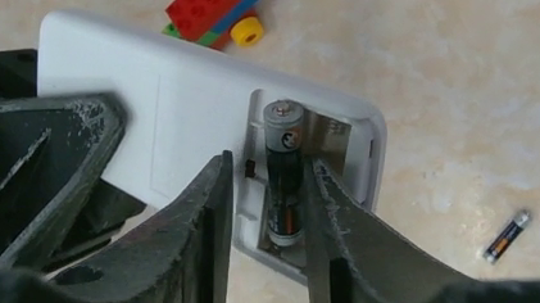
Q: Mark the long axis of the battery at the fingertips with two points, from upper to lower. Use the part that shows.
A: <286, 100> and <282, 245>
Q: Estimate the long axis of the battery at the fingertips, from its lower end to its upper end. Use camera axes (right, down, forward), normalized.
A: (0.01, -0.88, -0.47)
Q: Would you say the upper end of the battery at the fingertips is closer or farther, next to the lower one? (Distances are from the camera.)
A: Closer.
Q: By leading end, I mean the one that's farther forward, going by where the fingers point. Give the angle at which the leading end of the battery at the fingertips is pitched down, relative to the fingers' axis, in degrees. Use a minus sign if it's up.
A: -62
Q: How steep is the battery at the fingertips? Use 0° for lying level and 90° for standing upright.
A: 25 degrees.
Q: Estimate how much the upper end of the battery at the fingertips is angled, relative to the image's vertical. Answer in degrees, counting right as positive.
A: 2
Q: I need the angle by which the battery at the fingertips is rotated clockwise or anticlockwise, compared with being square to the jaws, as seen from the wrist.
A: 1 degree clockwise.
